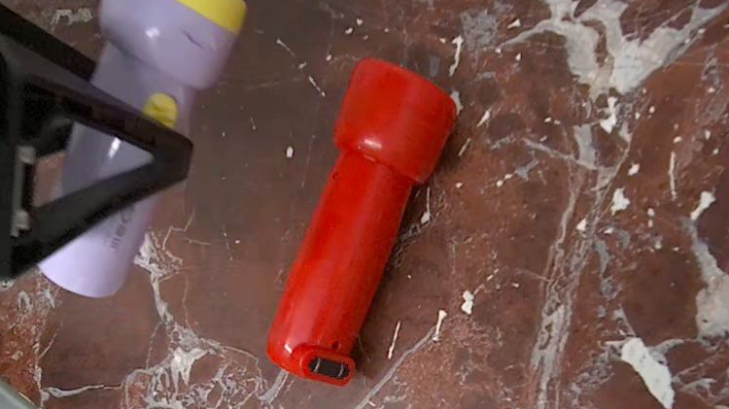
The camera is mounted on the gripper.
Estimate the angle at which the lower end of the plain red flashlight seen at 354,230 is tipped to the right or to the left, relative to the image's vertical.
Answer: 21 degrees to the left
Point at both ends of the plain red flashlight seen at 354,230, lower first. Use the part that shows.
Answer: 300,375 and 413,73
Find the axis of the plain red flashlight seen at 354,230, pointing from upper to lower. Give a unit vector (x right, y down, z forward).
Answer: [-0.38, 0.92, -0.03]
